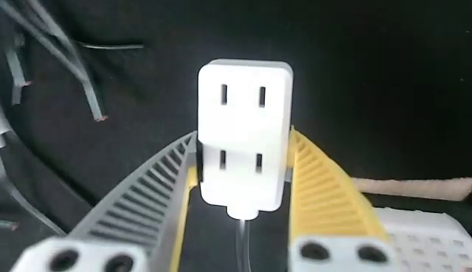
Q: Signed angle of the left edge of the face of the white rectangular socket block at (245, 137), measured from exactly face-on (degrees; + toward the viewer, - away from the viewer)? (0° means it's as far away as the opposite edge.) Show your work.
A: Normal (right, down, forward): (-0.14, 0.29, -0.95)
Result: -7
